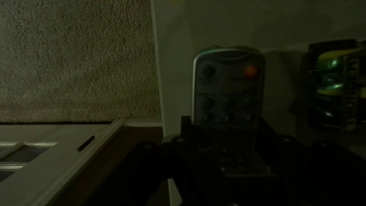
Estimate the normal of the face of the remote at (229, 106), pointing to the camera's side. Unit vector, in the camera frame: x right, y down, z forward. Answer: (-0.06, 0.27, -0.96)
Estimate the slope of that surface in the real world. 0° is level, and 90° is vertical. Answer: 3 degrees.
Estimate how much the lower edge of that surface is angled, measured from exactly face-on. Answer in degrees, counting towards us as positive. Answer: -17
